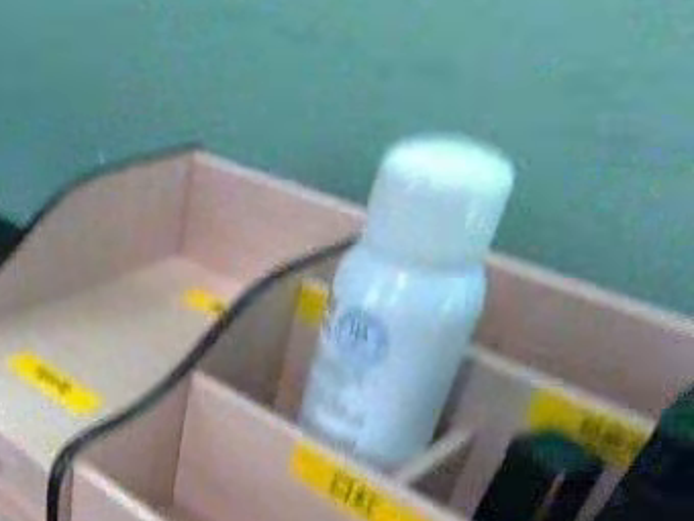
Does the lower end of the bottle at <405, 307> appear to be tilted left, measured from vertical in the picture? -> yes
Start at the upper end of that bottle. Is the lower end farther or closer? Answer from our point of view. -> farther
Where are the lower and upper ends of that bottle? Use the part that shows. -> <357, 461> and <458, 136>
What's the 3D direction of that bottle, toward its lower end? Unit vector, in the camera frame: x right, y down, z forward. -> x=-0.20, y=0.94, z=0.29
